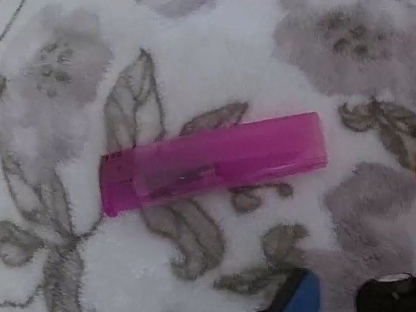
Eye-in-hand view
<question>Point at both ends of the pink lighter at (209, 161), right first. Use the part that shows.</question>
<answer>(324, 140) and (97, 186)</answer>
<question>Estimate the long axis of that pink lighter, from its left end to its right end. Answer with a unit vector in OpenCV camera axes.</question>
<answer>x=0.98, y=-0.18, z=-0.10</answer>
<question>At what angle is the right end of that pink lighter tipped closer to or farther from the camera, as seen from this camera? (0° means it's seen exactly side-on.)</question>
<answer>7° closer to the camera.</answer>
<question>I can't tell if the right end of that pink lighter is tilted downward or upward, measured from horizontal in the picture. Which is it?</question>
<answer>Upward.</answer>
